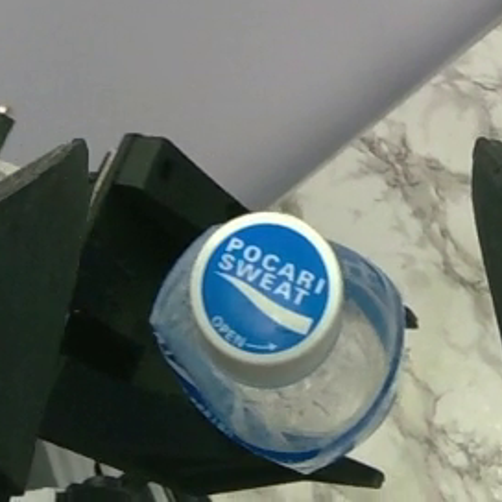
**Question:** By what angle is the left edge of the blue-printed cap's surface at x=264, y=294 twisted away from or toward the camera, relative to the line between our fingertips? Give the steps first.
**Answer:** Normal (right, down, forward): (-0.01, -0.21, -0.98)
Line between the fingertips: (1.00, 0.00, -0.09)
Result: toward the camera by 4°

